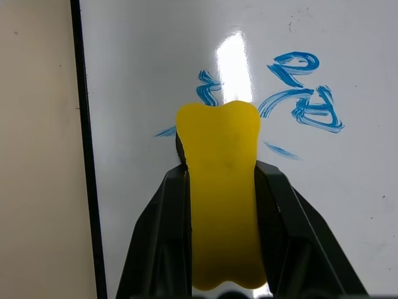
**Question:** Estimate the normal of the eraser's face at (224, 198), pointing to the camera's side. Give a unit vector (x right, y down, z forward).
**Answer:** x=0.00, y=-0.23, z=-0.97

